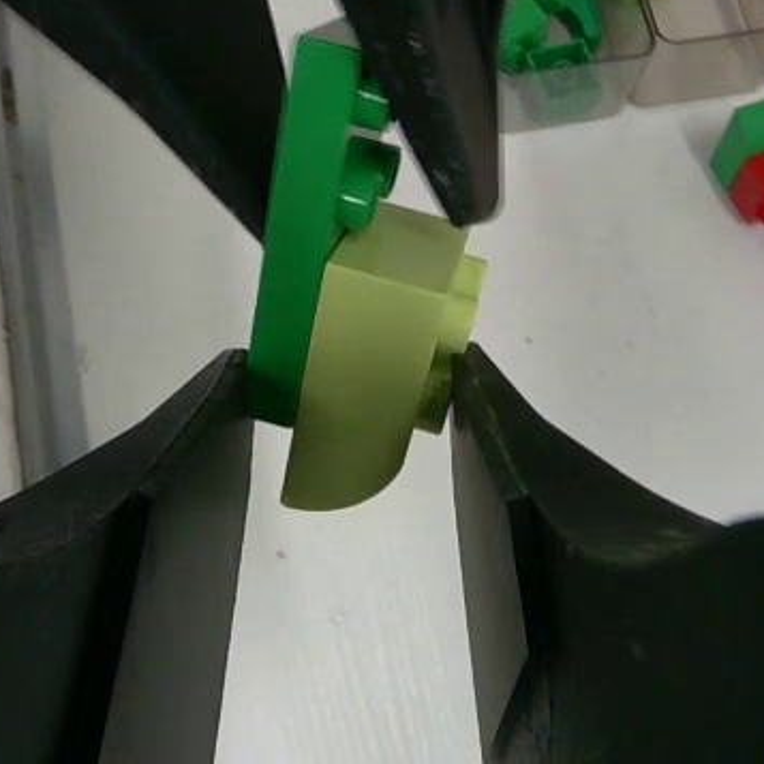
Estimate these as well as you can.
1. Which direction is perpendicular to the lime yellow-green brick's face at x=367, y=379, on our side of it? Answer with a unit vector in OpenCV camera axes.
[-0.14, 0.47, -0.87]
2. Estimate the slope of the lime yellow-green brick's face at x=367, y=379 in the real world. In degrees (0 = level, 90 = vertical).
40°.
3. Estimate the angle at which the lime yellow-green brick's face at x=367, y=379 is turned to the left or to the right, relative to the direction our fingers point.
Left by 9°.
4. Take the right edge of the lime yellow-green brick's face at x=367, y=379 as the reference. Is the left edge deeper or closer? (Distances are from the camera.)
Deeper.
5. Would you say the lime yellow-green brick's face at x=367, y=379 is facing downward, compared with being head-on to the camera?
Yep.
